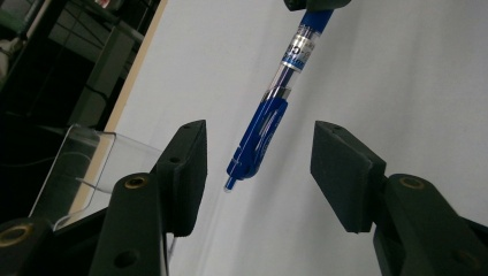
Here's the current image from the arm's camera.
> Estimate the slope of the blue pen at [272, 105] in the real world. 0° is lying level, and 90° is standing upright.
12 deg
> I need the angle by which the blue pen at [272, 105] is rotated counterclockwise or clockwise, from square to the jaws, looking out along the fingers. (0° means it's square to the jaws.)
CW by 24 deg
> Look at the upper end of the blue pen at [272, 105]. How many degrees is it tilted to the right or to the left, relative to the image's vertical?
right by 25 deg
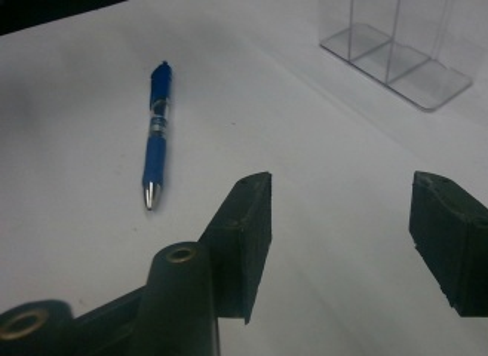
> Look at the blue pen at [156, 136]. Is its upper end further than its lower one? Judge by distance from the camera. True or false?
true
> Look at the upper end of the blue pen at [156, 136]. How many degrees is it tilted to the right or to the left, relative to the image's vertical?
right by 5 deg
